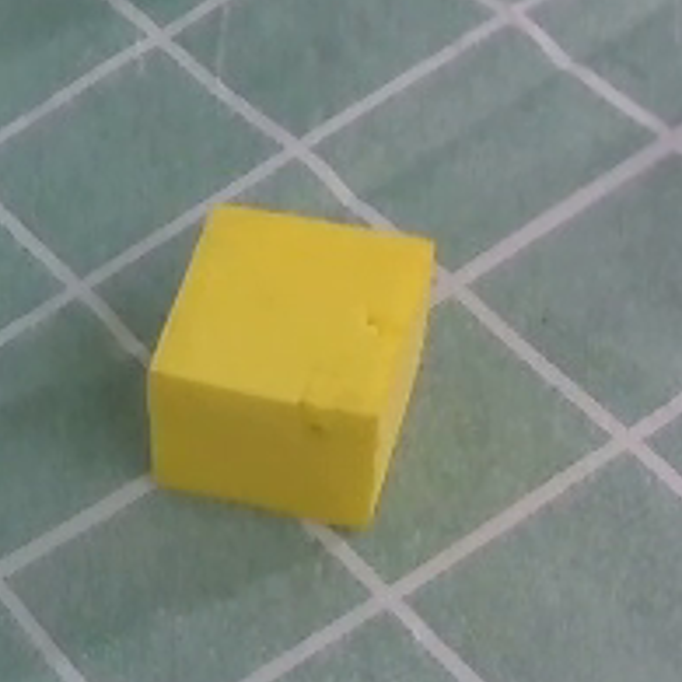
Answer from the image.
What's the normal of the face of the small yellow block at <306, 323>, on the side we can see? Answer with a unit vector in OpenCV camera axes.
[0.01, -0.57, -0.82]
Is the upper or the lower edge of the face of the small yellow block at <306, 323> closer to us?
The lower edge
